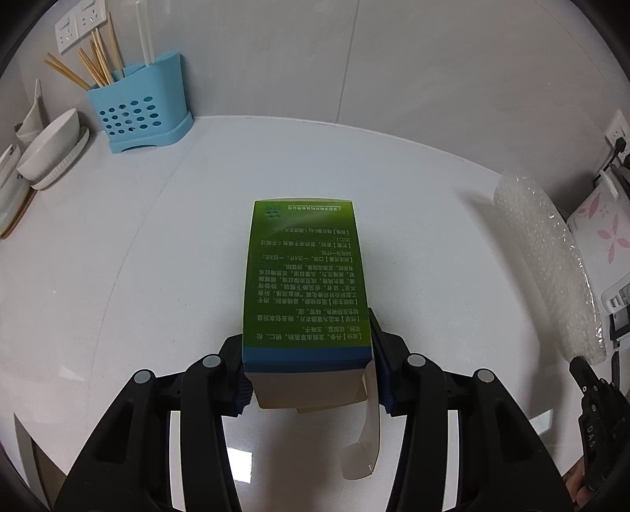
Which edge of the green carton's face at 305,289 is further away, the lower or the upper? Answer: Upper
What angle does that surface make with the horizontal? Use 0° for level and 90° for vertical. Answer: 4 degrees
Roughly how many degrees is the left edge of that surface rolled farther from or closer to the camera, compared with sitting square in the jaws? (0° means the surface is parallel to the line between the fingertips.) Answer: 5 degrees closer
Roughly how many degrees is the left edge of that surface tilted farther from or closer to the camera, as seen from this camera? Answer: 5 degrees closer
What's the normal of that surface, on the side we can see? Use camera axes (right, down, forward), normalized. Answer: x=0.11, y=-0.46, z=-0.88
